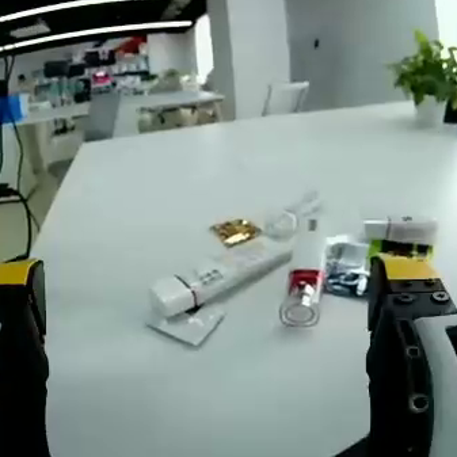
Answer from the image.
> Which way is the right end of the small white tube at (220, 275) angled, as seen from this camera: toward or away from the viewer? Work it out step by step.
Ends: right (287, 239); left (151, 304)
Axis, left to right (right, down, forward): x=0.74, y=-0.29, z=0.61
Result: Away.
